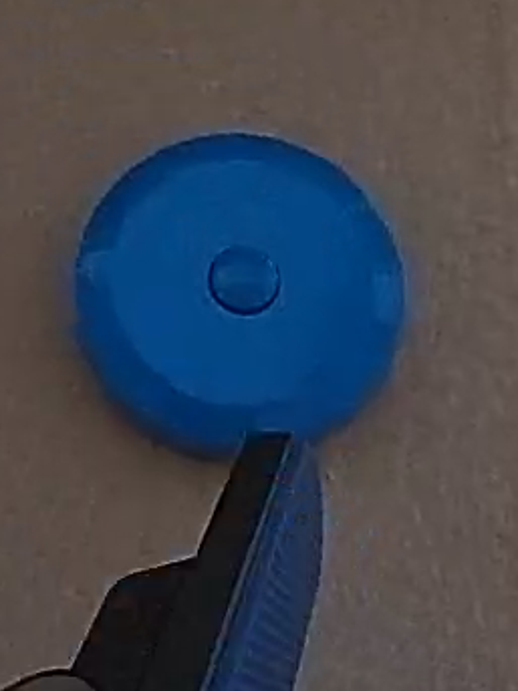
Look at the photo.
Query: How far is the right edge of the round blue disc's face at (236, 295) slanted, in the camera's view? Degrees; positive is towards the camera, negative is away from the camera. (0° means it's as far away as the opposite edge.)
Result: -5
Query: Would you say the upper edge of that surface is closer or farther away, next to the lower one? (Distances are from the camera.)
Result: Farther away.
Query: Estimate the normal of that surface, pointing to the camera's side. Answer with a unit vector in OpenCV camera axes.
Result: [0.10, -0.27, -0.96]
